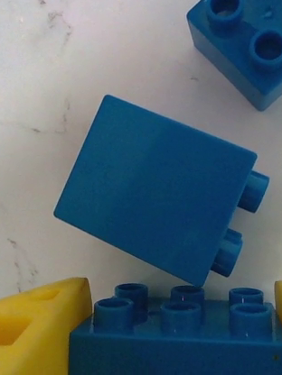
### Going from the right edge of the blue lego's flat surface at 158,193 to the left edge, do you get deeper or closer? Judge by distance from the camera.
Deeper.

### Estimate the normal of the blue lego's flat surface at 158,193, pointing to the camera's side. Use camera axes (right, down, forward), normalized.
x=-0.26, y=-0.02, z=-0.96

